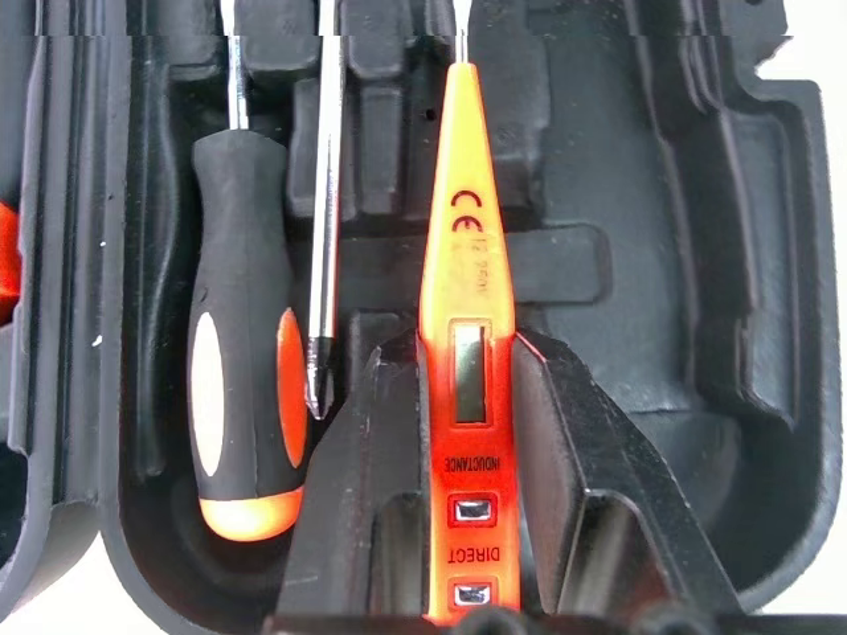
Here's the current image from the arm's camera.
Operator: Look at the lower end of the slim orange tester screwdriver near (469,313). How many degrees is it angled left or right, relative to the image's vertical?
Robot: 2° right
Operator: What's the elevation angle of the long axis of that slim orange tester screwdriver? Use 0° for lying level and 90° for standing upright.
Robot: 0°
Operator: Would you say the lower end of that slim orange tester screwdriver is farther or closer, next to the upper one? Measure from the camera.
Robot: closer
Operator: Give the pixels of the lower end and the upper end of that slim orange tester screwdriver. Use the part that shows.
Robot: (478,624) and (459,0)
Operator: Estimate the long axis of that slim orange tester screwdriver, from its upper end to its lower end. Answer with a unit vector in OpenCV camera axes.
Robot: [0.02, 0.99, -0.13]
